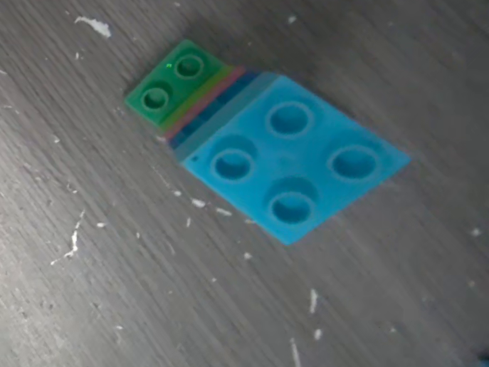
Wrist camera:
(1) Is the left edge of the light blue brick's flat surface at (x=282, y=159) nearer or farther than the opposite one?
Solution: Nearer.
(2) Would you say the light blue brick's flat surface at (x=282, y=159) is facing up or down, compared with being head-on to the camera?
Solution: Down.
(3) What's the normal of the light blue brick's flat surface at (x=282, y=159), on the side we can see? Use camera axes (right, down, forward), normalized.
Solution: (0.14, 0.18, -0.98)
